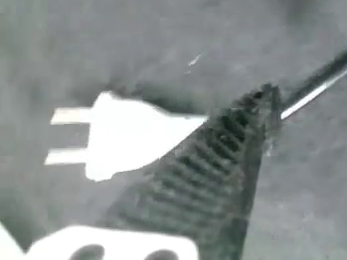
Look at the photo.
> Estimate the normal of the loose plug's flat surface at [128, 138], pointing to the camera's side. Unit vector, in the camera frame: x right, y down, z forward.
[-0.33, 0.61, -0.72]
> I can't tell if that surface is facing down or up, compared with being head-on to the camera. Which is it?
Down
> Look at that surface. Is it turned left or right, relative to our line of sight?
Left
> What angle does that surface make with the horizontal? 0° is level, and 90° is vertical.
1°
